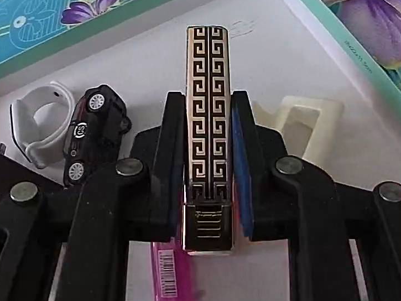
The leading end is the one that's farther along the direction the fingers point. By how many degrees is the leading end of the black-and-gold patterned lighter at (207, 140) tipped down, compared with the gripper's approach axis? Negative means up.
-44
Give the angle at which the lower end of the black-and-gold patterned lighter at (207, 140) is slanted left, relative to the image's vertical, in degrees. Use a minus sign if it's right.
-2
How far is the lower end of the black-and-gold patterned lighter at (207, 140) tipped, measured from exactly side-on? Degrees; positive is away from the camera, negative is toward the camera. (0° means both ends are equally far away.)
-11
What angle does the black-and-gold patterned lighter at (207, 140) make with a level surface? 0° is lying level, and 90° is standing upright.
11 deg
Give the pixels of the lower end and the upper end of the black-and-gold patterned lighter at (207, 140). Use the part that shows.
(210, 253) and (203, 26)
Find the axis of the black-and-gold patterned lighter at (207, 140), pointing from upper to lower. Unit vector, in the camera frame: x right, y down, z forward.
[0.02, 0.99, -0.14]
